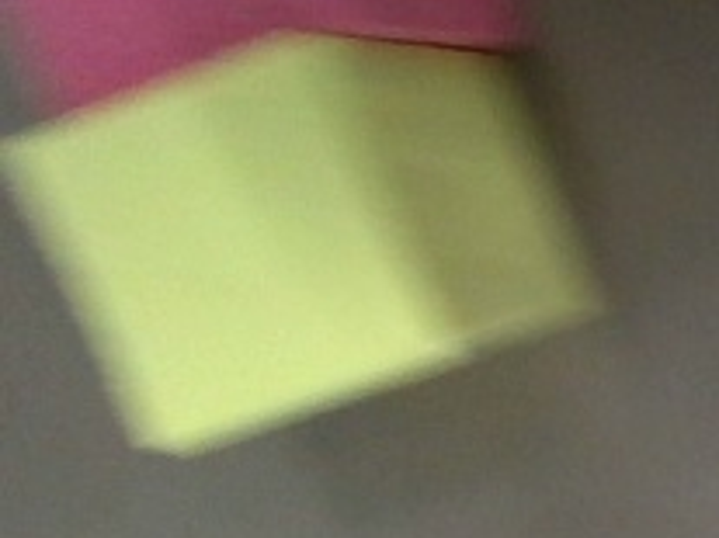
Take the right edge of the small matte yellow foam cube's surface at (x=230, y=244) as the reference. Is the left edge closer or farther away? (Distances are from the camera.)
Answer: farther away
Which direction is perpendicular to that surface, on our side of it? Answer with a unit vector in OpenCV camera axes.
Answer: x=-0.50, y=0.10, z=-0.86
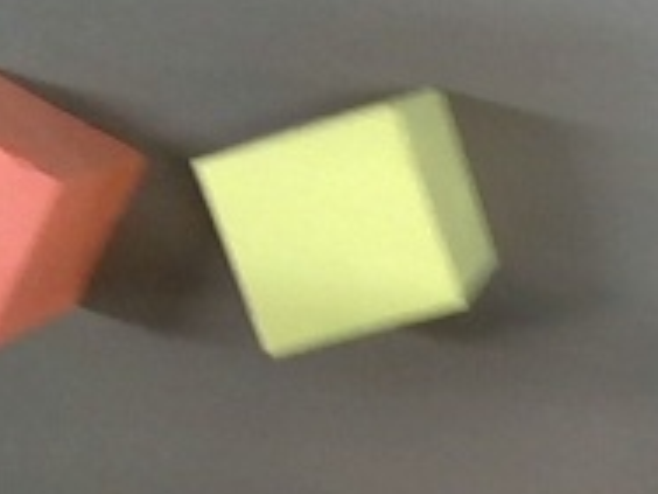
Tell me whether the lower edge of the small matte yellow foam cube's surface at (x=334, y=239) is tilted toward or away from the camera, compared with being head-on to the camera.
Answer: away
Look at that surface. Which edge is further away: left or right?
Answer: left
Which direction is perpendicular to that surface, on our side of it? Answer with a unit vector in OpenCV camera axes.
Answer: x=-0.29, y=0.22, z=-0.93
